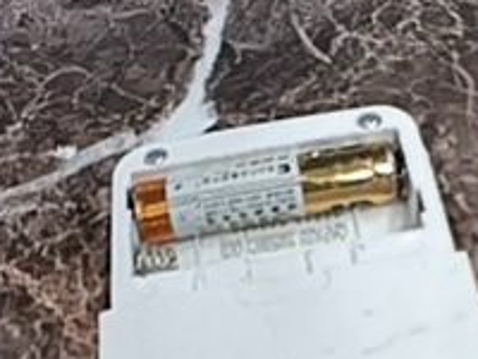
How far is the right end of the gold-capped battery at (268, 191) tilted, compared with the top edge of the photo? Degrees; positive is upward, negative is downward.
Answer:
10
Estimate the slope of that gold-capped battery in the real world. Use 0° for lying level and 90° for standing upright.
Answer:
0 deg
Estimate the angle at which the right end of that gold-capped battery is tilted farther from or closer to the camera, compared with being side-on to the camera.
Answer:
closer to the camera by 2 deg
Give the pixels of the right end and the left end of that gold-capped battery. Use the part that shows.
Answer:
(402, 169) and (134, 216)
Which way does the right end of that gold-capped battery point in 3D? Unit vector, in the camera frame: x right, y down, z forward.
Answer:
[0.98, -0.17, -0.06]
